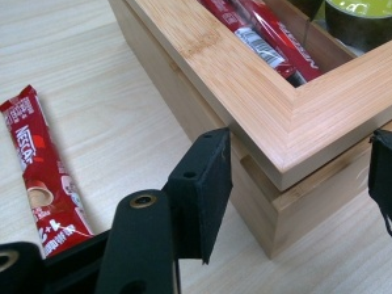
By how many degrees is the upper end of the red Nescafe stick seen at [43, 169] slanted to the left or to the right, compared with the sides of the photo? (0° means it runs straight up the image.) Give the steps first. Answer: Ends: upper [13, 87]; lower [70, 247]
Result: 19° to the left
